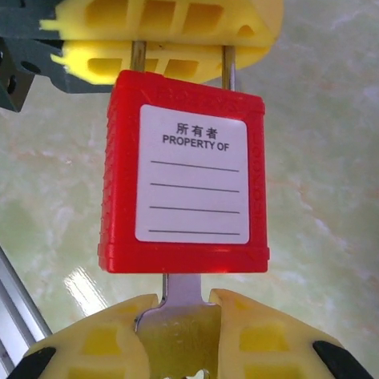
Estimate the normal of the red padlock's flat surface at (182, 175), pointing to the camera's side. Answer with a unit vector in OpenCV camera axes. (0.30, -0.10, -0.95)
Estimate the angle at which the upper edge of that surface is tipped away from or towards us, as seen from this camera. 8° away.
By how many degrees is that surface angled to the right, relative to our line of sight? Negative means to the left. 16
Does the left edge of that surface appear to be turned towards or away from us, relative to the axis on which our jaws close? Towards.
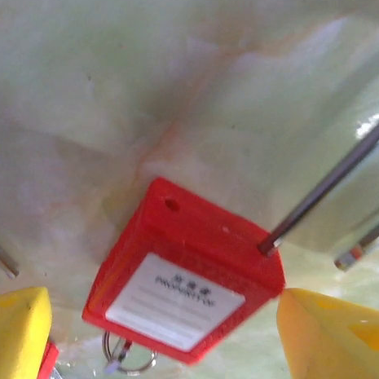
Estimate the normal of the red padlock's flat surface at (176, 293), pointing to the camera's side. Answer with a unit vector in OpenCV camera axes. (-0.06, 0.56, -0.83)
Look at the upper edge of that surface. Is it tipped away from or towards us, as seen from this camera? Towards.
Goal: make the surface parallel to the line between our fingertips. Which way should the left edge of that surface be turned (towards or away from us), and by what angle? Turn it 7° towards us.
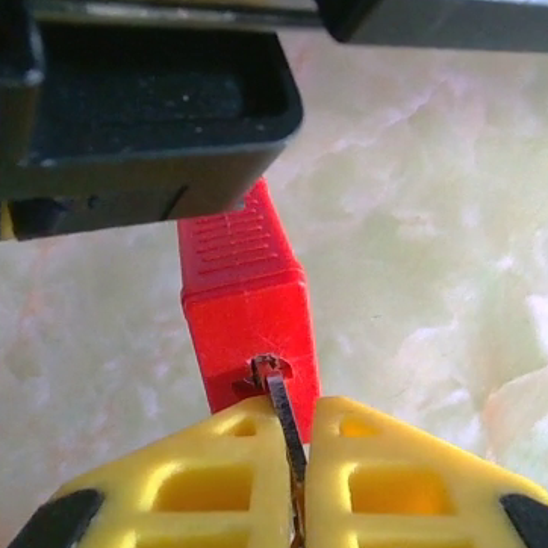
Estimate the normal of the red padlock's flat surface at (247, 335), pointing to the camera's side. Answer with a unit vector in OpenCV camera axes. (0.13, 0.49, -0.86)
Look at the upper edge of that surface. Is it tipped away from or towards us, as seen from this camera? Towards.
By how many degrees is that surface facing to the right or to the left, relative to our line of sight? 6° right.
